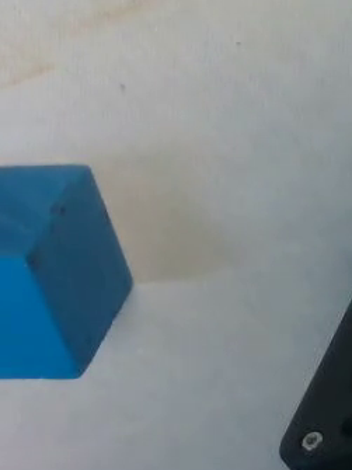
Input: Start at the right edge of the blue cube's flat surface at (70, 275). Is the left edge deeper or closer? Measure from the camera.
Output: closer
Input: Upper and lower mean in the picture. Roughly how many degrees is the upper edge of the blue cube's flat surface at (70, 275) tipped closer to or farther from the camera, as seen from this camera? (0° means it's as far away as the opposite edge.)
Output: 3 degrees farther
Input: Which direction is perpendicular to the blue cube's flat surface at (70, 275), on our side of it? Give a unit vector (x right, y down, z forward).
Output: x=0.92, y=-0.03, z=-0.38
